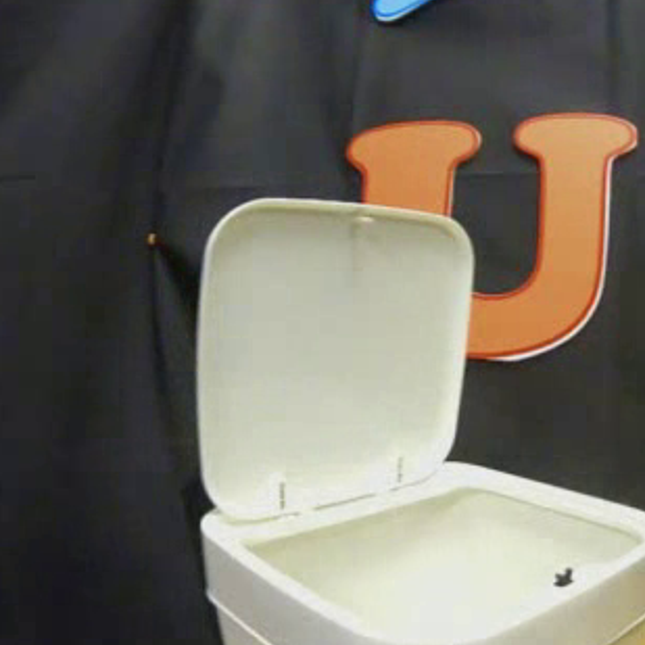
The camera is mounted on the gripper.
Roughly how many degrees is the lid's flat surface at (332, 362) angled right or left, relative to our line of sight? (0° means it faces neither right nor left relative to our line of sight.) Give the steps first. Normal (right, down, forward): [0.59, 0.11, -0.80]
Result: 38 deg right.
